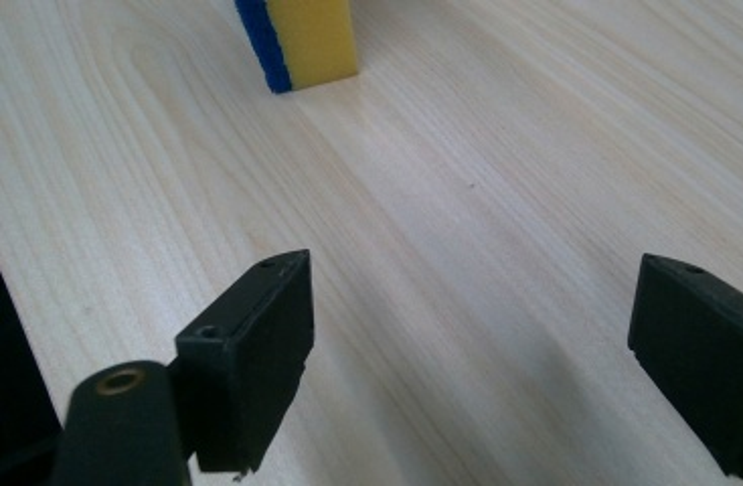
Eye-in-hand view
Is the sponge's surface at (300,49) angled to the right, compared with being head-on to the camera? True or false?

True

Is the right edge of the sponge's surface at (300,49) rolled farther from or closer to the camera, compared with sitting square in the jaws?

Farther from the camera

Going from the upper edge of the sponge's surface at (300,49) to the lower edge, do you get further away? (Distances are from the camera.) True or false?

True

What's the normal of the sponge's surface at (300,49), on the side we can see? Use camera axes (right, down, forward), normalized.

x=0.26, y=0.86, z=-0.43

